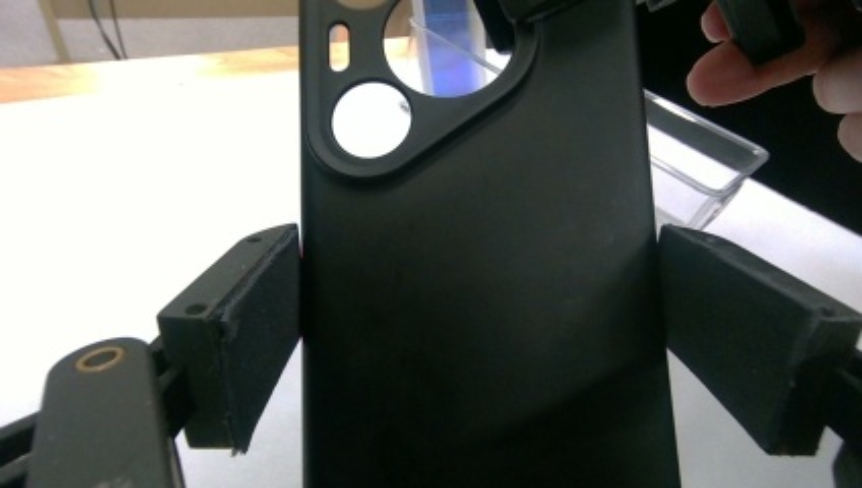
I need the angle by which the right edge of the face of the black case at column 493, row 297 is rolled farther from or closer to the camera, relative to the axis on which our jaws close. 3 degrees closer to the camera
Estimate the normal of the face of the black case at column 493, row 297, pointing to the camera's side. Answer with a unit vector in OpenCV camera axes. (-0.06, -0.08, -1.00)
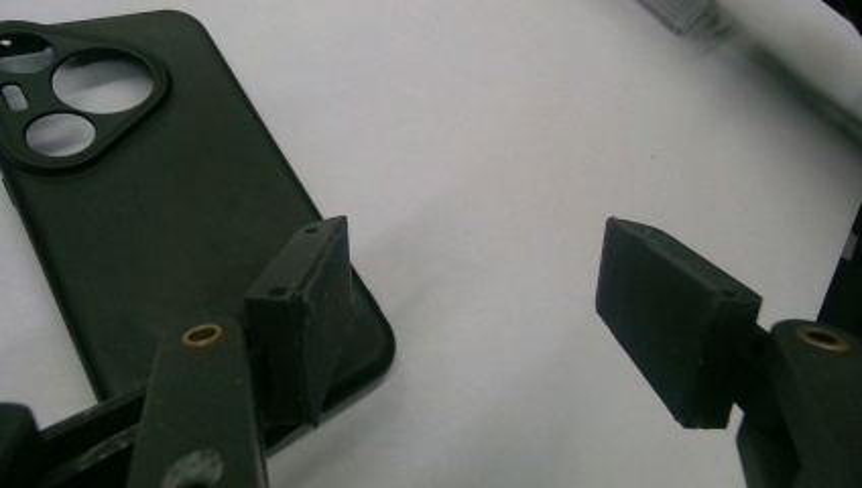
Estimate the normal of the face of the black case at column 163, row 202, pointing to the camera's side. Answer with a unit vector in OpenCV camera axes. (0.30, -0.44, -0.85)
